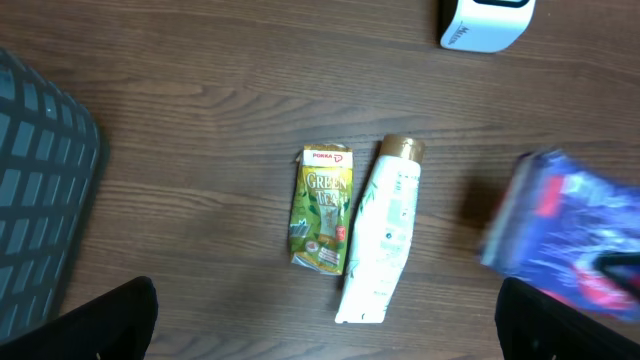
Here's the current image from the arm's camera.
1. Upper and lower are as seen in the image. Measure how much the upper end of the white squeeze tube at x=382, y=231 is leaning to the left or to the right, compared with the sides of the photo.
Right by 14°
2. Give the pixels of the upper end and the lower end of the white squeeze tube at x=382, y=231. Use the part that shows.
x=405, y=137 and x=358, y=330
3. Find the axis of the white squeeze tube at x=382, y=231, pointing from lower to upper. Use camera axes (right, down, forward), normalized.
x=0.25, y=-0.97, z=0.07
